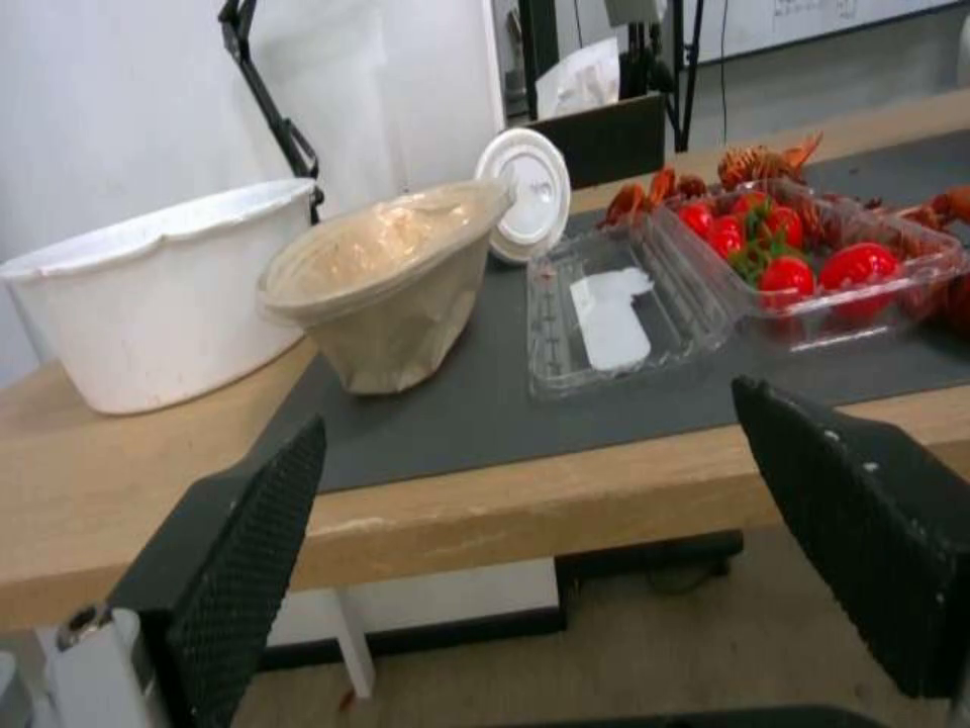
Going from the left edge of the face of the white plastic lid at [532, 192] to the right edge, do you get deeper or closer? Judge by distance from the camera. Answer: deeper
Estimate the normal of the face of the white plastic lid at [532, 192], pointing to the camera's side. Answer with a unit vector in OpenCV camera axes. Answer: x=0.14, y=0.07, z=-0.99
